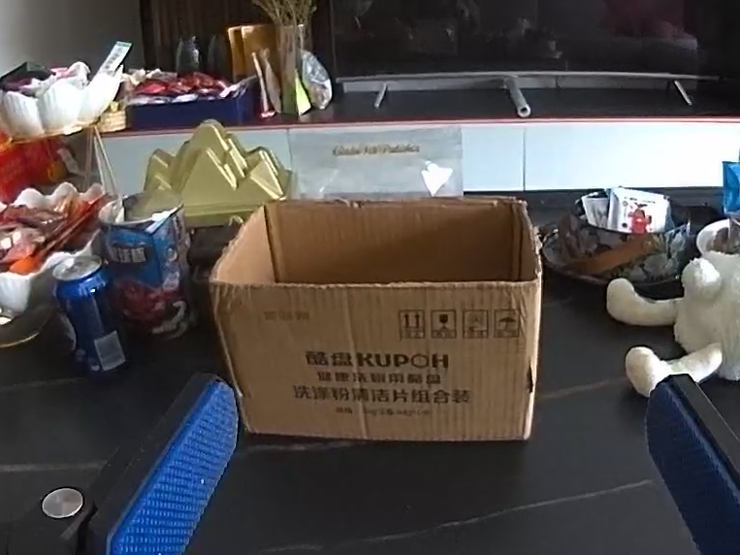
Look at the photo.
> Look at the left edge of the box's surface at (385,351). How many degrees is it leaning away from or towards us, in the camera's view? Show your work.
Normal (right, down, forward): (-0.14, 0.52, -0.84)
Result: 8 degrees away from us.
